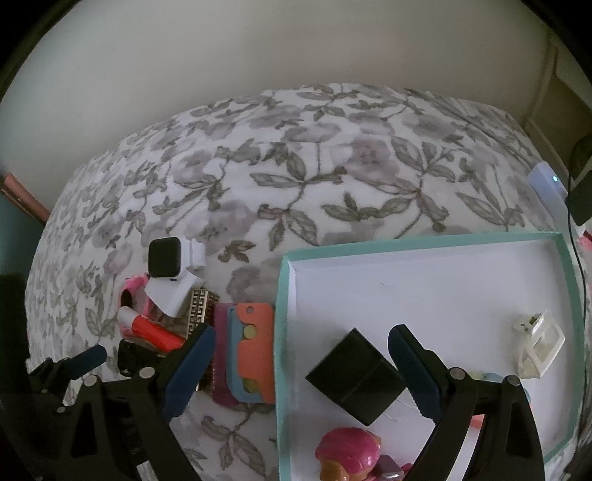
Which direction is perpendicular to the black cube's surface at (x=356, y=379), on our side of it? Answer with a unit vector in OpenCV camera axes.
(-0.12, -0.43, -0.89)

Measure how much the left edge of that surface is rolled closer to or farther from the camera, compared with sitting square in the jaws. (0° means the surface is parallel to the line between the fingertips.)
farther by 6 deg

